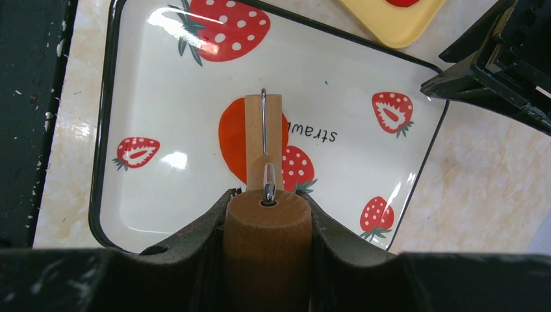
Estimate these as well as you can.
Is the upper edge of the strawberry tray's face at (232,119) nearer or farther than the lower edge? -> Nearer
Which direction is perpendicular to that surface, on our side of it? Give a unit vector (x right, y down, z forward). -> x=0.25, y=0.30, z=-0.92
